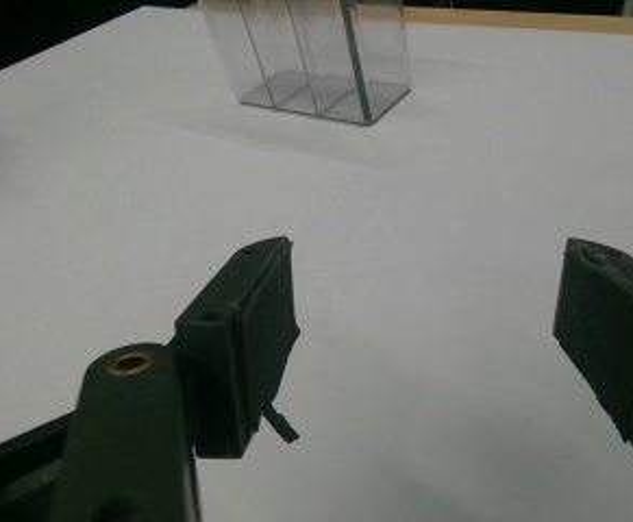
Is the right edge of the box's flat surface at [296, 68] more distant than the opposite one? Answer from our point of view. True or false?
false
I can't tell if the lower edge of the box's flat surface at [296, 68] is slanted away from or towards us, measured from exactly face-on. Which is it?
away
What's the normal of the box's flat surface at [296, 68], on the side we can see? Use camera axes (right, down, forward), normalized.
x=-0.61, y=0.66, z=-0.45
